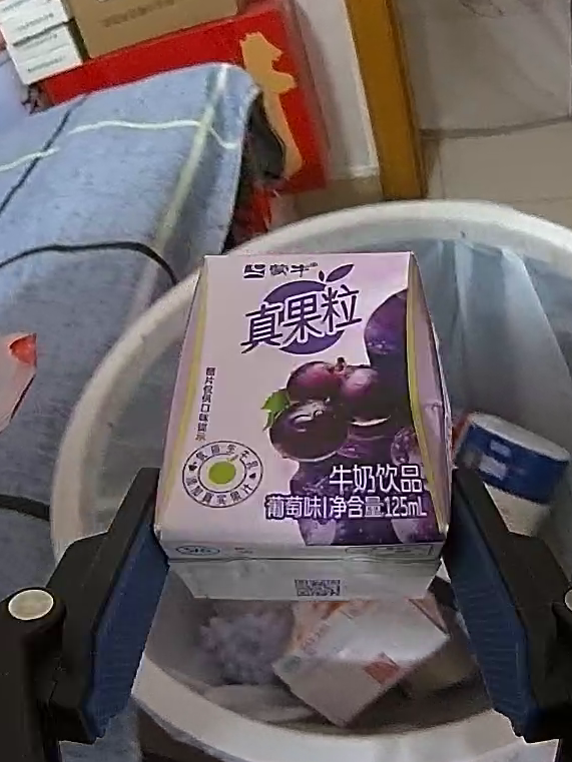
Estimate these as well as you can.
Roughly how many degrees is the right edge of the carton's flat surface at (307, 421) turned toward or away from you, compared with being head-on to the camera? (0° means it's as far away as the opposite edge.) toward me by 4°
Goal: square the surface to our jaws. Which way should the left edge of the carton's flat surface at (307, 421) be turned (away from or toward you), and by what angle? turn it toward me by 4°
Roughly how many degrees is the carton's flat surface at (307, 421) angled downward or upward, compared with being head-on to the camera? upward by 31°
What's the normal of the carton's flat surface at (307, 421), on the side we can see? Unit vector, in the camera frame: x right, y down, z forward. [-0.08, -0.57, -0.82]
